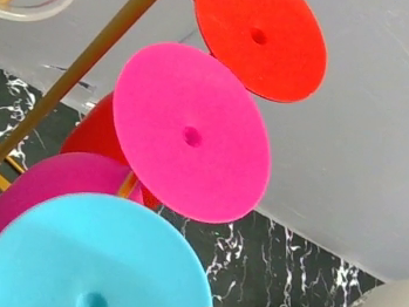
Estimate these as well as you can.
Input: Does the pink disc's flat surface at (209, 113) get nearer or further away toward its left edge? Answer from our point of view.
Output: Nearer.
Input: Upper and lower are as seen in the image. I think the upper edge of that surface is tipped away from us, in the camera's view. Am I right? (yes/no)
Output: Yes.
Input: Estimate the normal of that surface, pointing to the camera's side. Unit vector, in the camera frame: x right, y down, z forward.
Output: x=0.57, y=-0.37, z=-0.73
